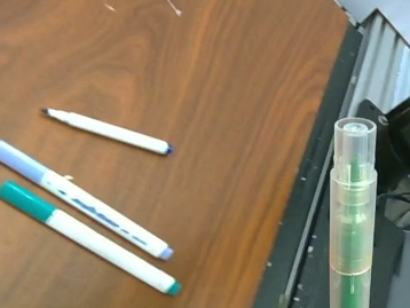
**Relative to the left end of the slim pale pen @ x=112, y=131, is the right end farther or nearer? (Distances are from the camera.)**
Farther

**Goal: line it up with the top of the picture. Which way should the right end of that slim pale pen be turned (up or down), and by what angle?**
Turn it 17 degrees up

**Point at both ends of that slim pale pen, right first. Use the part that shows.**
x=172, y=150 and x=41, y=109

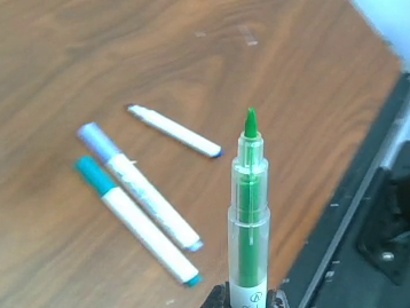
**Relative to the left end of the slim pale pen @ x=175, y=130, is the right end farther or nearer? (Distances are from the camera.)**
Farther

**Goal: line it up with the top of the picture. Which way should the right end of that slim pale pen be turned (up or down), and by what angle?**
Turn it 28 degrees up

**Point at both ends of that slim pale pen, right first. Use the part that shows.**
x=221, y=155 and x=127, y=105

